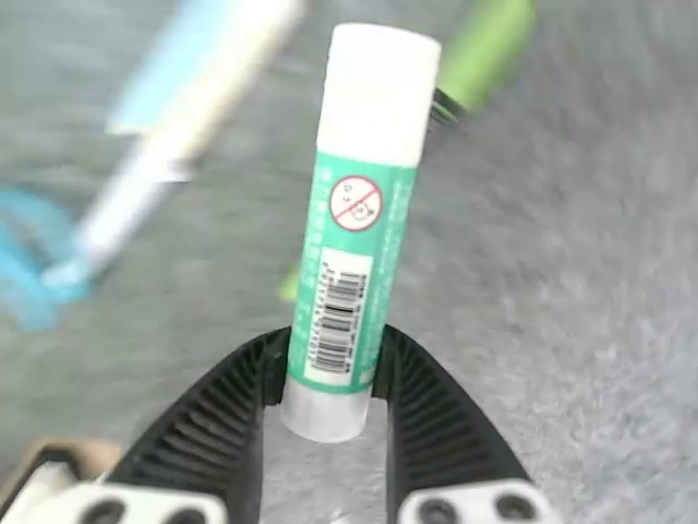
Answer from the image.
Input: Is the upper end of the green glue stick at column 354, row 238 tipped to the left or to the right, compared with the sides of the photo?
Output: To the right.
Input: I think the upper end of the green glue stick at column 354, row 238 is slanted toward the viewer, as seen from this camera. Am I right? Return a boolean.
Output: True
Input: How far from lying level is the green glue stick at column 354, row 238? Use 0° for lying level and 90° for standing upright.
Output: 3°.
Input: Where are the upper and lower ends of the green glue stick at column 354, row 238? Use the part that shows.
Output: column 387, row 26 and column 322, row 442
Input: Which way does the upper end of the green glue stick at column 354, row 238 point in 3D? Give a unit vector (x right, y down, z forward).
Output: x=0.14, y=-0.93, z=-0.35
